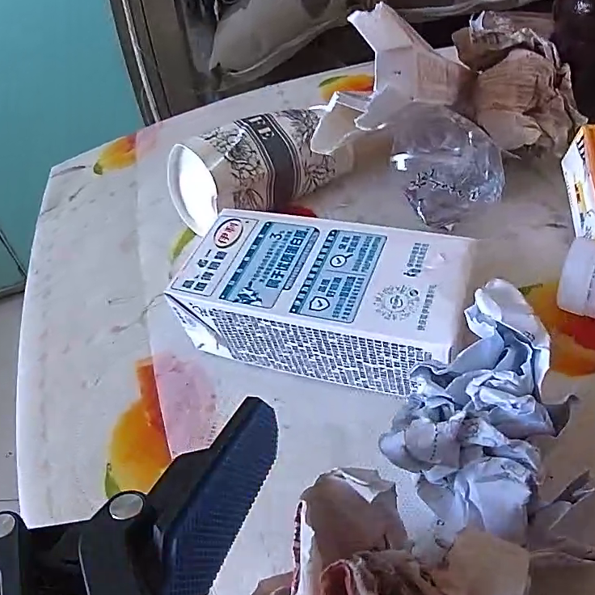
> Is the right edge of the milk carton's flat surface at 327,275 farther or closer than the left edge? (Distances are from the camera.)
closer
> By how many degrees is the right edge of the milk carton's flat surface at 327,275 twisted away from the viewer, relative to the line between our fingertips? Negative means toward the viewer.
-1
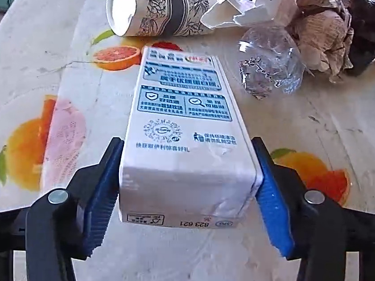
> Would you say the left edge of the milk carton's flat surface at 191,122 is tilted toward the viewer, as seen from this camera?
yes
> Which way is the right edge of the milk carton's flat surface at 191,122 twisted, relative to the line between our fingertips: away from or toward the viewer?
away
